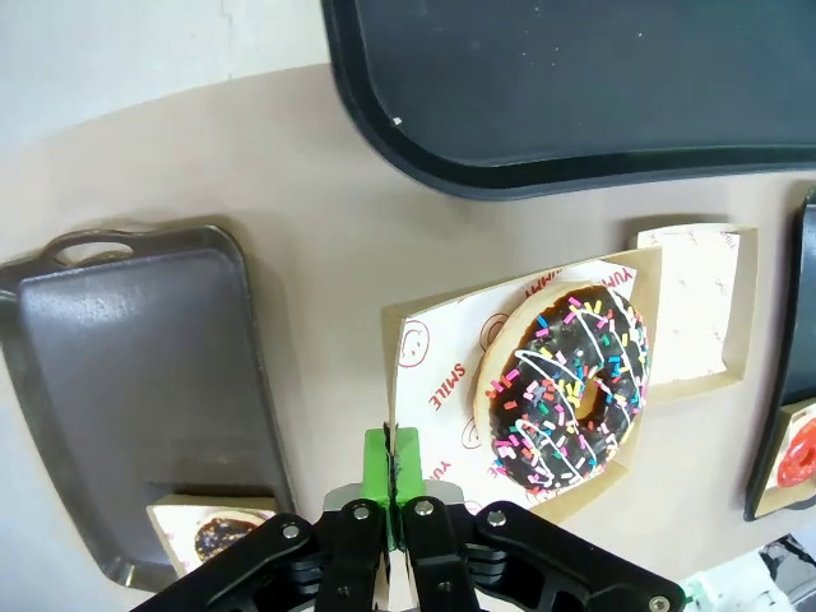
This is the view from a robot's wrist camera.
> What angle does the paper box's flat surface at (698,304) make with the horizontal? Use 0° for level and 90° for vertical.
1°
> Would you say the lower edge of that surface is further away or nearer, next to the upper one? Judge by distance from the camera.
further away
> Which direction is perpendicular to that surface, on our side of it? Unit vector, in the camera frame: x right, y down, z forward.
x=0.01, y=0.28, z=-0.96
